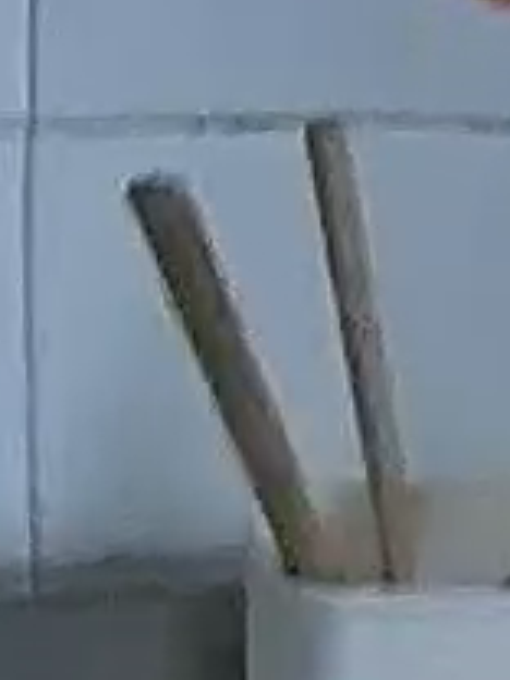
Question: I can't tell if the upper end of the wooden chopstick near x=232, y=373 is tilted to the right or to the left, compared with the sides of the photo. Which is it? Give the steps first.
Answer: Ends: upper x=150, y=174; lower x=314, y=573
Result: Left.

